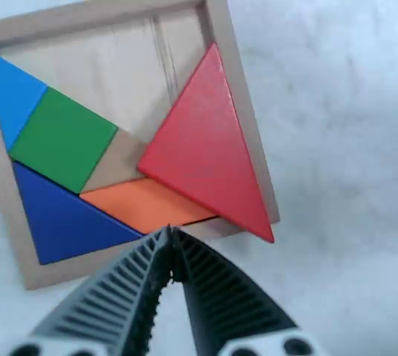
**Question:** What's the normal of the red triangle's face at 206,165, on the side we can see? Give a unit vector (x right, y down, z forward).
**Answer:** x=0.11, y=-0.02, z=-0.99

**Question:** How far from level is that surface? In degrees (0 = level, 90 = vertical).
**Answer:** 6°

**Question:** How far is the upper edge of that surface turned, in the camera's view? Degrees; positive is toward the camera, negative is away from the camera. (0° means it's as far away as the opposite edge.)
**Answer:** -3

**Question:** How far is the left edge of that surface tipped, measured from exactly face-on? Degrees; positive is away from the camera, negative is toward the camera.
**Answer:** -8

